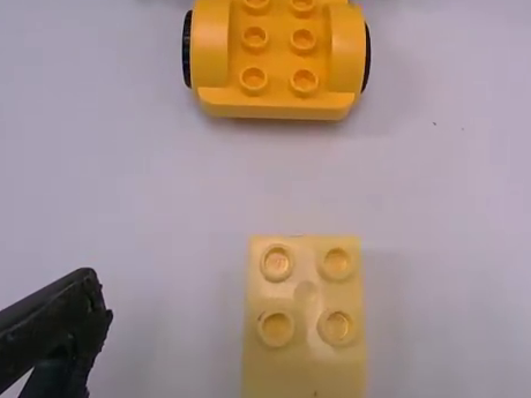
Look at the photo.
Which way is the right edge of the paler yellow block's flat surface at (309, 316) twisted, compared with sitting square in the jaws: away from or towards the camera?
Away
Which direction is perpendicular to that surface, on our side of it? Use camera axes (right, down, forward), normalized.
[0.04, -0.22, -0.98]
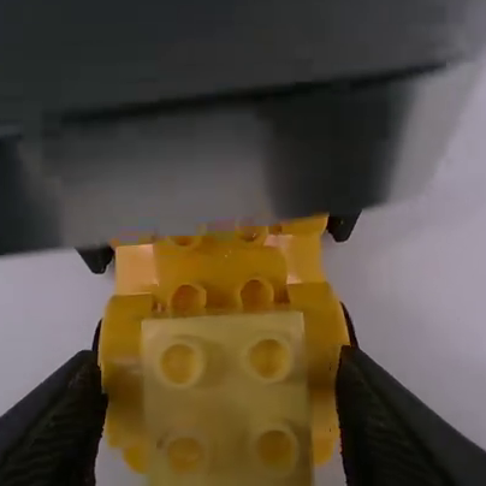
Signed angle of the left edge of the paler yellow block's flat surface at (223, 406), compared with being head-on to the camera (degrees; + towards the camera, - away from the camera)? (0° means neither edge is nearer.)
1
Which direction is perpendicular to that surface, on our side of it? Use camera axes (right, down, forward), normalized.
[0.06, -0.10, -0.99]
